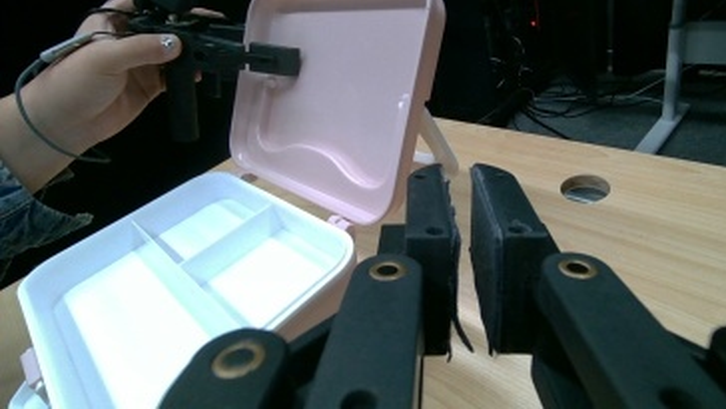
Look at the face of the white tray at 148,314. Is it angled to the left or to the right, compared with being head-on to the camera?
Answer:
Left
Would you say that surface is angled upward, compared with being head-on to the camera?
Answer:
Yes
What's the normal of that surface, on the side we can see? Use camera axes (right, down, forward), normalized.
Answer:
x=-0.28, y=-0.77, z=-0.57
